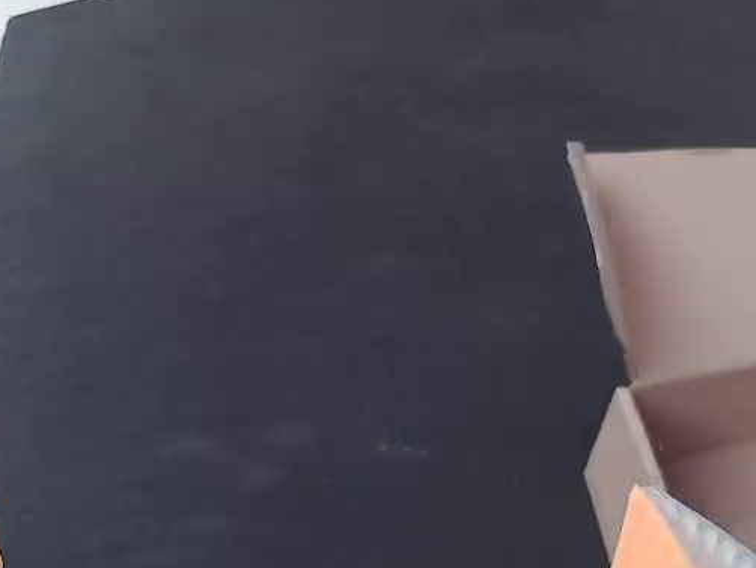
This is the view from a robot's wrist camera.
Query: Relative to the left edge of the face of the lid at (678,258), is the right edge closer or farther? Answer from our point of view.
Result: Farther.
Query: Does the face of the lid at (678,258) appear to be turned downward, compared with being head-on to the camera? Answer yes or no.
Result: No.
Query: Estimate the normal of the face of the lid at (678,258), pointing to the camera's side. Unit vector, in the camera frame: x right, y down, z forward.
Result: x=0.14, y=-0.42, z=-0.89
